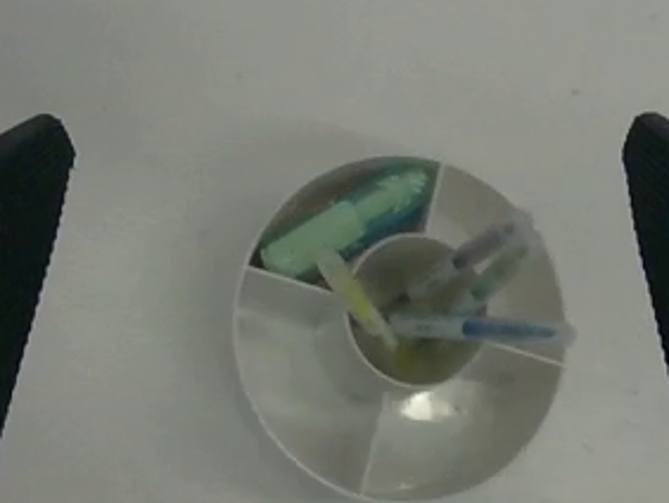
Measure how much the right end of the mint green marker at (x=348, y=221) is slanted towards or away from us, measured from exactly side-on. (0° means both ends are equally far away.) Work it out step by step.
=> Ends: right (x=430, y=176); left (x=264, y=266)
Axis, left to right (right, down, forward): [0.88, -0.47, 0.02]
Result: away by 3 deg
